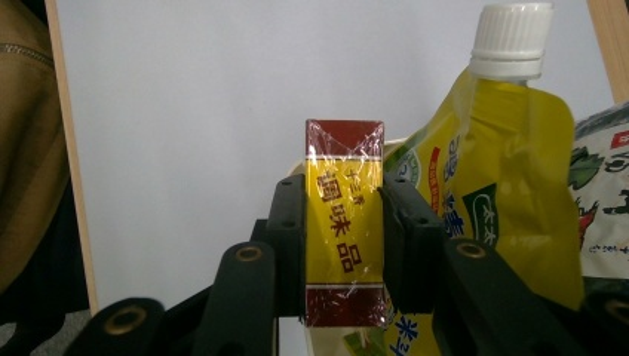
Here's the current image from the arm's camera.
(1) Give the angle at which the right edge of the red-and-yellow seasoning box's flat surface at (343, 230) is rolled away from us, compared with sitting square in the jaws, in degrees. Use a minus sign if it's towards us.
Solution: 1
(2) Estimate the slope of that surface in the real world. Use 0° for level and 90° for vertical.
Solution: 6°
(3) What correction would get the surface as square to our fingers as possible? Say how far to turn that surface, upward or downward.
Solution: turn it 25° down
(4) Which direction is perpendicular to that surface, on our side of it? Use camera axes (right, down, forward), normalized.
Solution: [0.03, -0.12, -0.99]
